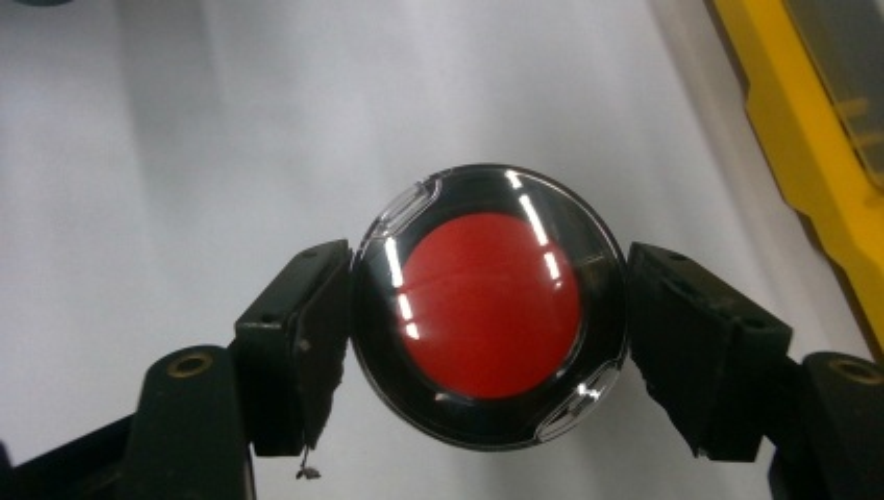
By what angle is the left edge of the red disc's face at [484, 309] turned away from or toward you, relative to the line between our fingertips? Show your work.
Normal (right, down, forward): (-0.04, -0.13, -0.99)
Line between the fingertips: (1.00, 0.01, 0.01)
Result: 3 deg away from me.
